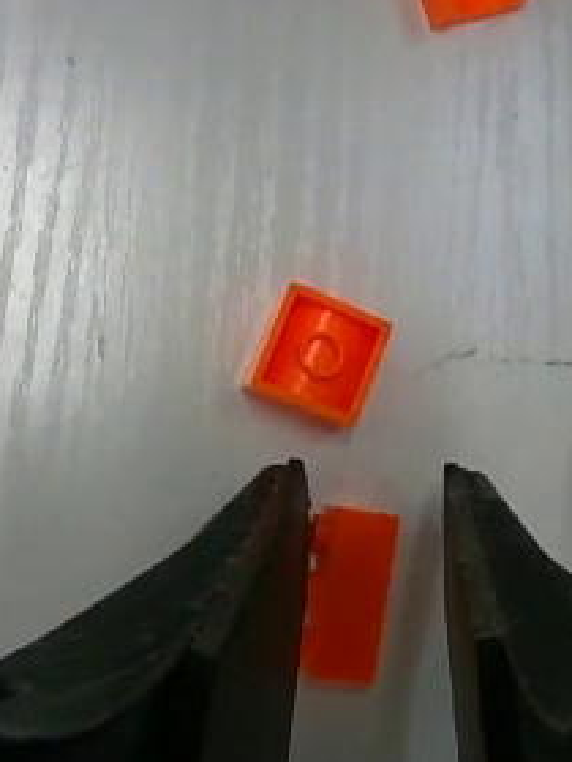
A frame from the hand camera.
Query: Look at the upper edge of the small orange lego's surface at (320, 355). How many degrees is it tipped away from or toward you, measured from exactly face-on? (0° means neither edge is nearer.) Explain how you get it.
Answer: Normal (right, down, forward): (-0.03, -0.05, -1.00)
Result: away from me by 4 degrees
